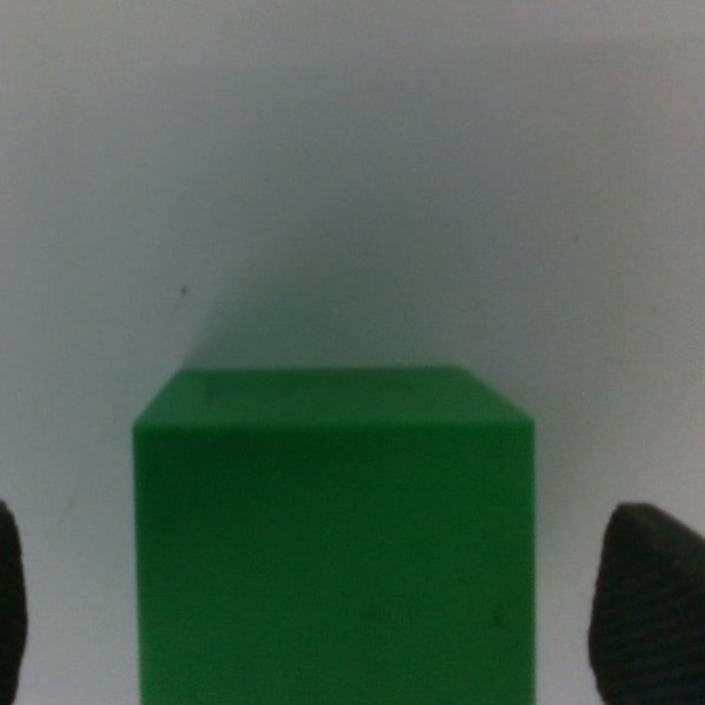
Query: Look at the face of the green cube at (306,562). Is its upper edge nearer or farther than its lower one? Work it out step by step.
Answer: Normal (right, down, forward): (0.12, 0.08, -0.99)
Result: nearer
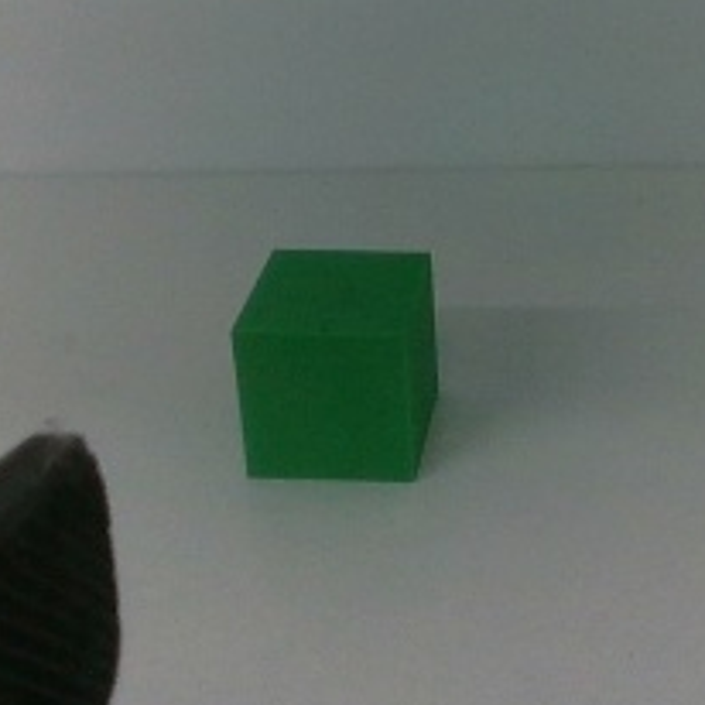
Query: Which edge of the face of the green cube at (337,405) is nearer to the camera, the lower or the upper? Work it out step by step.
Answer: Normal (right, down, forward): (-0.16, 0.53, -0.83)
Result: the upper edge
